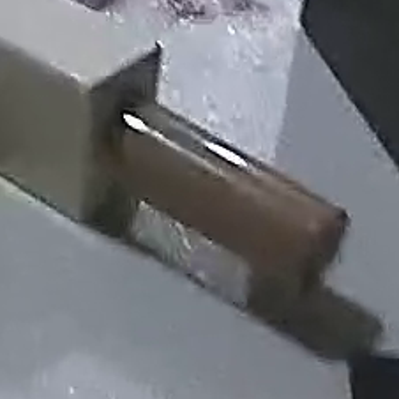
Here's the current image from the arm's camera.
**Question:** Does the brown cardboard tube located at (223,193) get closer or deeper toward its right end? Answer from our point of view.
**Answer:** closer

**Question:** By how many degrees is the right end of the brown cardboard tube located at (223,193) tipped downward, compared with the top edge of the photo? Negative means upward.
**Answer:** 31

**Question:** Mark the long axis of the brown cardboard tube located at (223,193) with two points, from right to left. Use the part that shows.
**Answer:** (331,259) and (114,128)

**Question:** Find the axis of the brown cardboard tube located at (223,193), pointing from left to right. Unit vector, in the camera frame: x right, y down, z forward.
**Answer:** [0.79, 0.48, -0.38]

